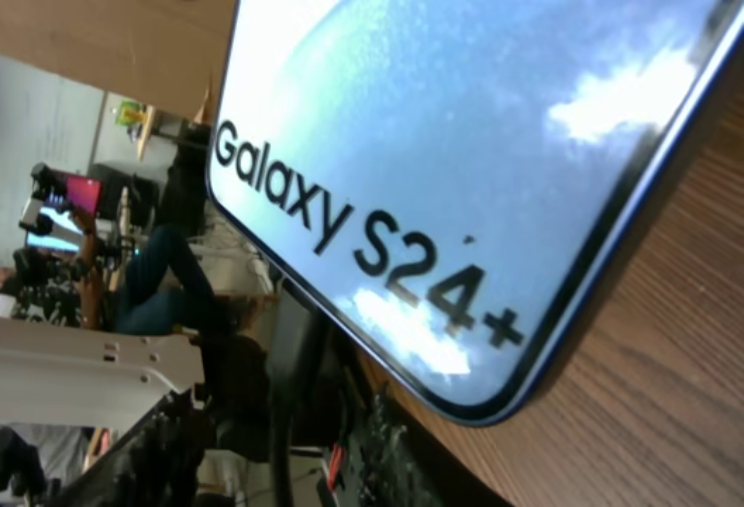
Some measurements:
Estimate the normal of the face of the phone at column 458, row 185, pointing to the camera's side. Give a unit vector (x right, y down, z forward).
x=-0.68, y=0.03, z=-0.74
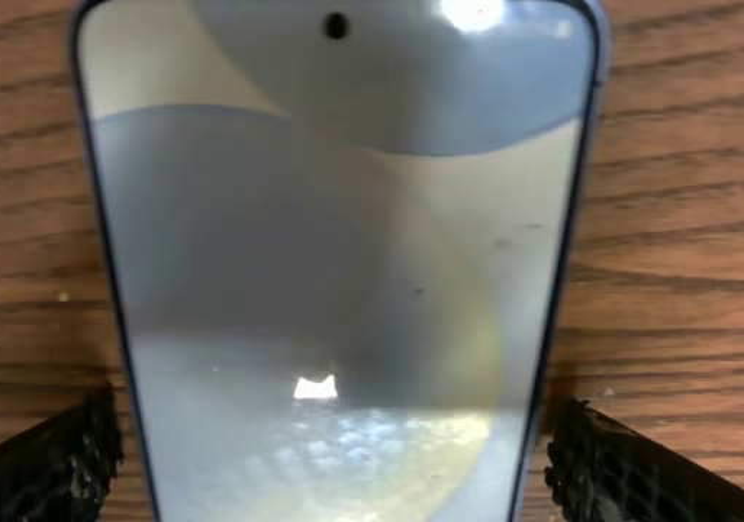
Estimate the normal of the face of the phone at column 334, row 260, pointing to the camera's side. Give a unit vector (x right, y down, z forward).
x=0.08, y=0.35, z=-0.93
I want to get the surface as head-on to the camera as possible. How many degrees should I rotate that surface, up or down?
turn it 21 deg up
